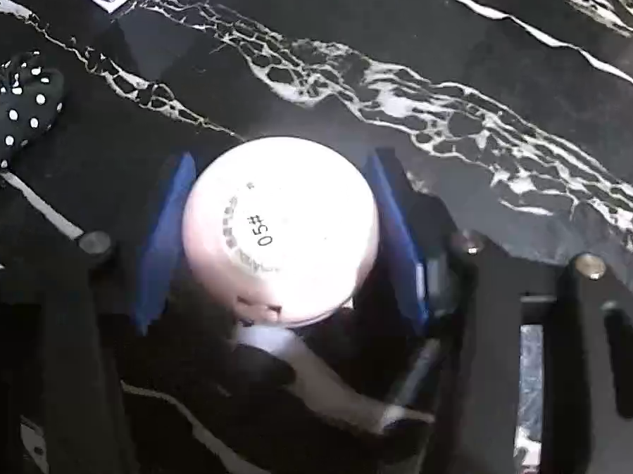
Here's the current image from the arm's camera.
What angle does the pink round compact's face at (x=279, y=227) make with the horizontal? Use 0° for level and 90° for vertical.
3°.
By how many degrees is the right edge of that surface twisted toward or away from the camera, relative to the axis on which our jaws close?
4° toward.
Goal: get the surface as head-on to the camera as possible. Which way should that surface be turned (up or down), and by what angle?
Turn it 15° down.
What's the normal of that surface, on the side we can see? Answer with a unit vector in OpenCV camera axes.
[0.01, -0.24, -0.97]
